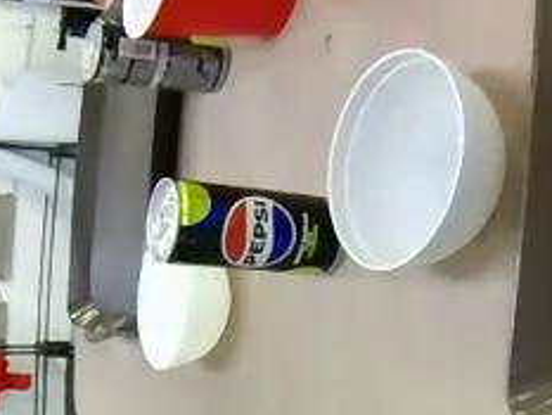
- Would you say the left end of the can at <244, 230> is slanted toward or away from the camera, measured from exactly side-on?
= toward
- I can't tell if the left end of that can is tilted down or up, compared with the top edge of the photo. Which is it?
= up
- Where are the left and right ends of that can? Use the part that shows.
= <146, 217> and <342, 245>
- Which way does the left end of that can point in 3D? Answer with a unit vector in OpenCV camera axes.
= x=-0.89, y=-0.15, z=-0.43
